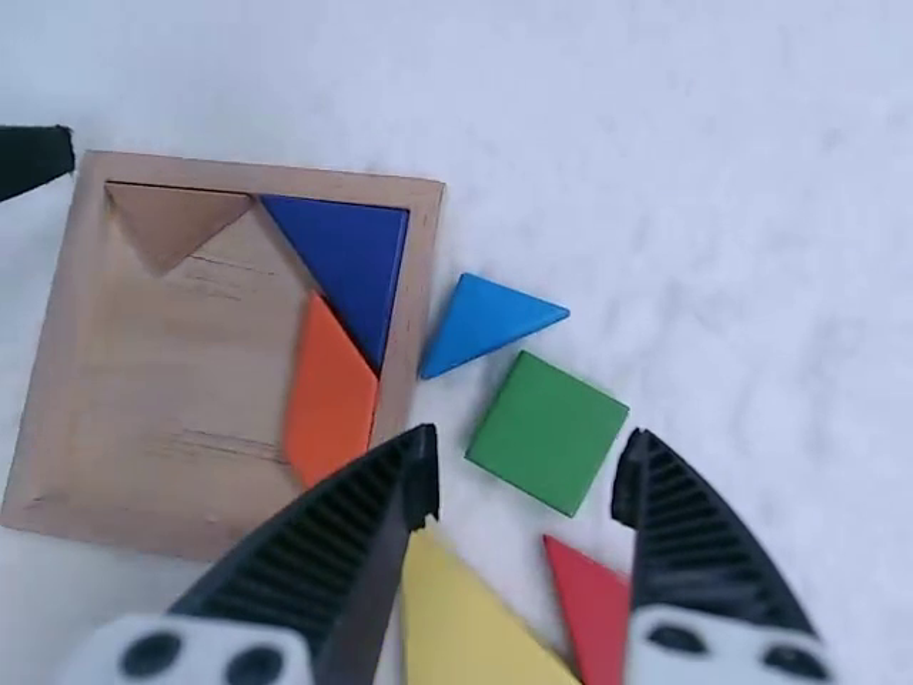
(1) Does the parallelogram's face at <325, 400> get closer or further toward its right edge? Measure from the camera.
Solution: closer
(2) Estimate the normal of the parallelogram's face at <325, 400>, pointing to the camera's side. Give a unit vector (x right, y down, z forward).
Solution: [-0.08, -0.10, -0.99]
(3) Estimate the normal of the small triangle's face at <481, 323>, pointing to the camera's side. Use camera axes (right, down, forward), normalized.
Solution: [-0.12, -0.13, -0.98]
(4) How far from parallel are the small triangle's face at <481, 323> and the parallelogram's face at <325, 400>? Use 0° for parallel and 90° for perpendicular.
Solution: 3°
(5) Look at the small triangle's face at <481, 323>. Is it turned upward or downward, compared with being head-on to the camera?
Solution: up
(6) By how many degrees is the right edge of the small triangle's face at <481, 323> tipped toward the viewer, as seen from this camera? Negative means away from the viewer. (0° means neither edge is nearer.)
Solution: 5
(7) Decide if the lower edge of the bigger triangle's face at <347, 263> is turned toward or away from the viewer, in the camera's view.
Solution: toward
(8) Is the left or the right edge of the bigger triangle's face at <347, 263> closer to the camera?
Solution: right
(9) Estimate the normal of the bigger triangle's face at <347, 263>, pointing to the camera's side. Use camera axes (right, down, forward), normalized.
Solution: [-0.10, -0.11, -0.99]
